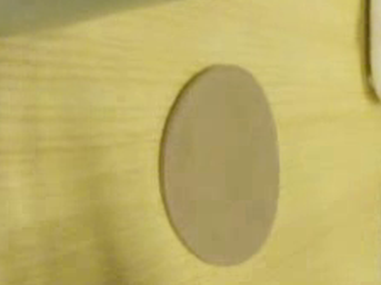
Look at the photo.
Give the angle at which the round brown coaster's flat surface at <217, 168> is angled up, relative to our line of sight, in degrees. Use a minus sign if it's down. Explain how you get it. Normal (right, down, forward): x=0.75, y=-0.04, z=-0.66
Result: 2
